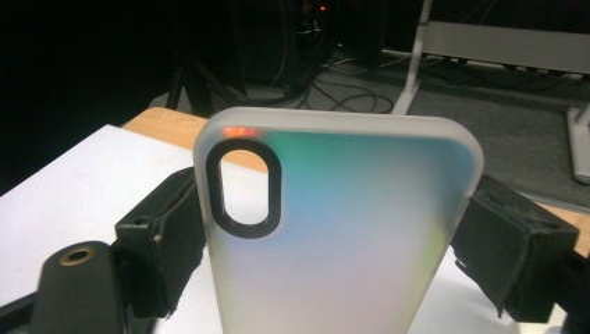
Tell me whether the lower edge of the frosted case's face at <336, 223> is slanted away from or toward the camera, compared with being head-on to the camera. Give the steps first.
Normal (right, down, forward): [-0.01, 0.47, -0.88]
Result: away
